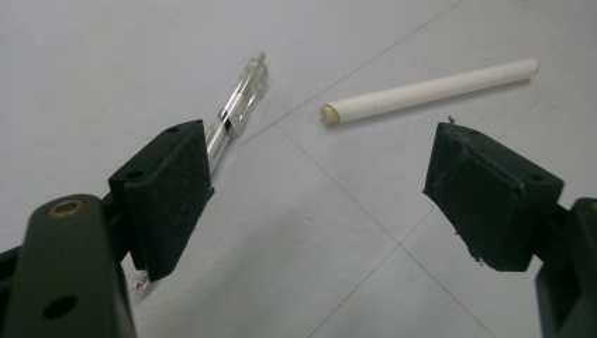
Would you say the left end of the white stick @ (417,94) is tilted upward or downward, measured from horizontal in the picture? down
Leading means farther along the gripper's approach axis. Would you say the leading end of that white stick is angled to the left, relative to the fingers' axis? no
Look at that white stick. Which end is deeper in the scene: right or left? right
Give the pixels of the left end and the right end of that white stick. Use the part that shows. (322,116) and (538,65)
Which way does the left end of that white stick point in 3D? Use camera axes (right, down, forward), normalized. [-0.95, 0.25, -0.19]
